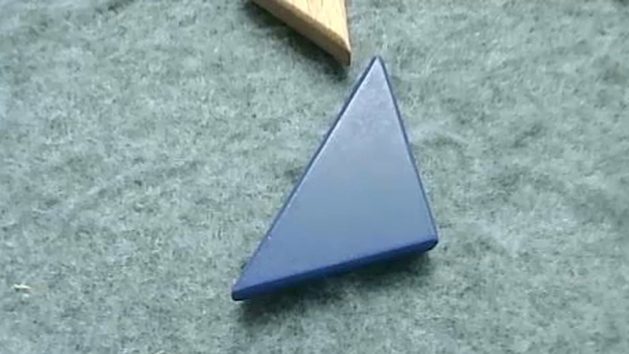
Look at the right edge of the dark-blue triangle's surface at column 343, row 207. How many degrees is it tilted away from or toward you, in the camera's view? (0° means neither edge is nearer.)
0 degrees

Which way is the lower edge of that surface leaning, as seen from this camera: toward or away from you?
toward

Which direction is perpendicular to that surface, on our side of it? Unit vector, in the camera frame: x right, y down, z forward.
[-0.05, -0.45, -0.89]

